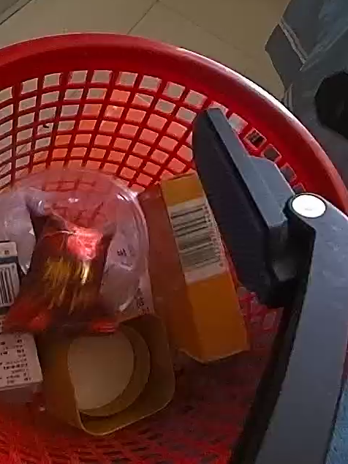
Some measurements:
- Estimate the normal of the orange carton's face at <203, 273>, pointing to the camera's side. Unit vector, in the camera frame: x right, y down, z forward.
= (0.26, -0.06, -0.96)
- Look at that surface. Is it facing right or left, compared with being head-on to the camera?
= Right.
